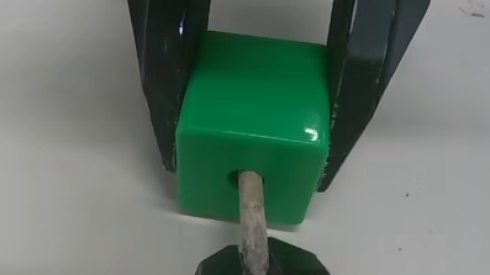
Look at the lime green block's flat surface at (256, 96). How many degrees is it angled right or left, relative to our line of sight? right by 7°
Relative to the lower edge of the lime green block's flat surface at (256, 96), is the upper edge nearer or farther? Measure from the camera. farther
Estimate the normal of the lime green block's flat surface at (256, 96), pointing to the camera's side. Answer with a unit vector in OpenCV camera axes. [0.08, -0.63, -0.77]
